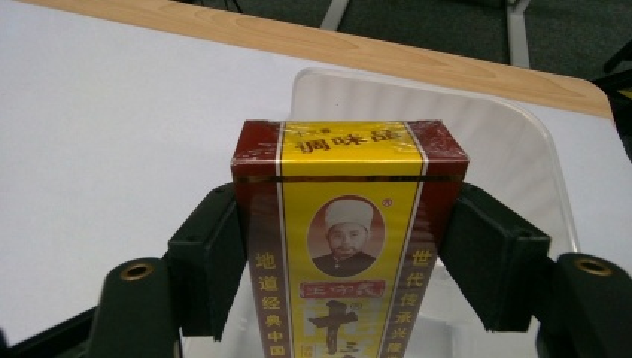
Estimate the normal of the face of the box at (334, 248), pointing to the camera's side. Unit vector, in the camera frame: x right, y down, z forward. (0.01, 0.48, -0.88)
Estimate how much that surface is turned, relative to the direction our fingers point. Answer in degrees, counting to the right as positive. 0
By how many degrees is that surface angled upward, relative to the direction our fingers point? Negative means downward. -11
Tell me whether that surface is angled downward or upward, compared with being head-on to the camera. down
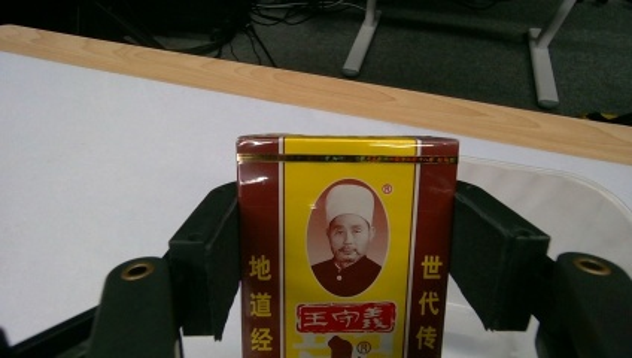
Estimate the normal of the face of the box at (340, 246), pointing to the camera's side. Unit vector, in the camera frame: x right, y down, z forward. (0.01, 0.13, -0.99)
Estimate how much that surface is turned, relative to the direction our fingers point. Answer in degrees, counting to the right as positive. 0
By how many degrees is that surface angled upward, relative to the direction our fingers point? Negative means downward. 11
